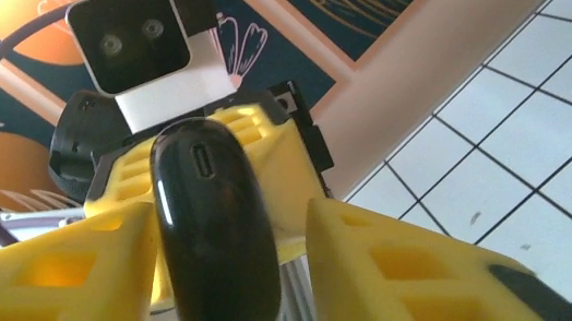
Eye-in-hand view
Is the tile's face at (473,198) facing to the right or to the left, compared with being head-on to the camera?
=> Left
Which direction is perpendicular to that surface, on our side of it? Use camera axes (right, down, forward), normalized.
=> (-0.70, -0.54, -0.46)
